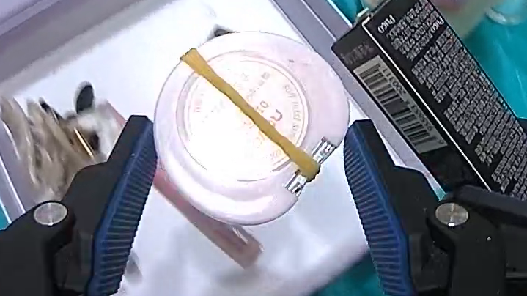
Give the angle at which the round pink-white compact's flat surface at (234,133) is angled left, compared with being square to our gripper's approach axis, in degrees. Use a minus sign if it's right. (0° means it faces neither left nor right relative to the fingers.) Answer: -4
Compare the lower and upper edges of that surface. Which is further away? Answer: Upper.
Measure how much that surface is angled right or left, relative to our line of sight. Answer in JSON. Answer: {"direction": "right", "degrees": 3}
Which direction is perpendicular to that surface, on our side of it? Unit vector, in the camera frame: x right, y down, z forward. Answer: (0.11, -0.15, -0.98)
